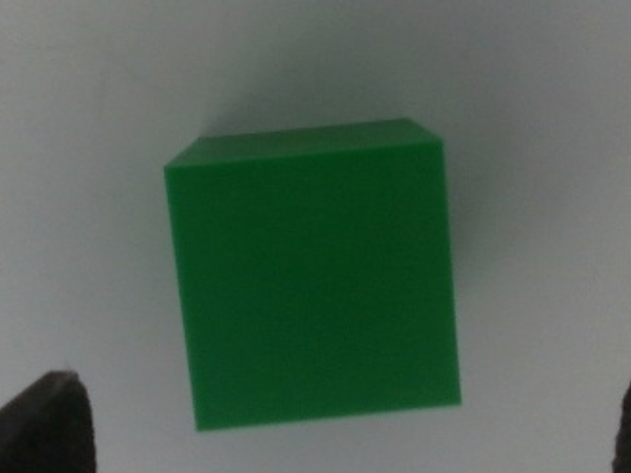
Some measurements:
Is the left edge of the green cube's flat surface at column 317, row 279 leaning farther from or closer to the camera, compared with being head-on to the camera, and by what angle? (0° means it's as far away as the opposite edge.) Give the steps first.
Normal (right, down, forward): [0.03, 0.19, -0.98]
Result: 2° closer to the camera
